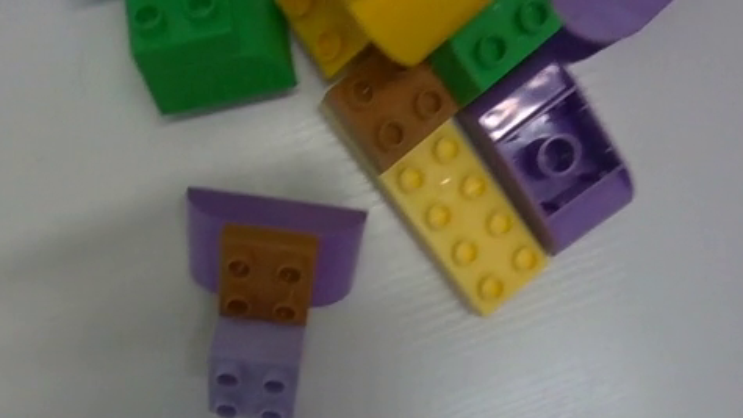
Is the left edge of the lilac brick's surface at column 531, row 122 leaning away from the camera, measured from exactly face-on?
no
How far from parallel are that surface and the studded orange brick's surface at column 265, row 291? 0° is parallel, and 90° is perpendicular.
21°
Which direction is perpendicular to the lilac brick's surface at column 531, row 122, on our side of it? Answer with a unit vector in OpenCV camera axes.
[0.10, 0.04, -0.99]
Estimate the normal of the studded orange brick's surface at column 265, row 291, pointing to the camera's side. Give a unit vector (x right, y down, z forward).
[0.01, 0.39, -0.92]
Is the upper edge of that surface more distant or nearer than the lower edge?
nearer
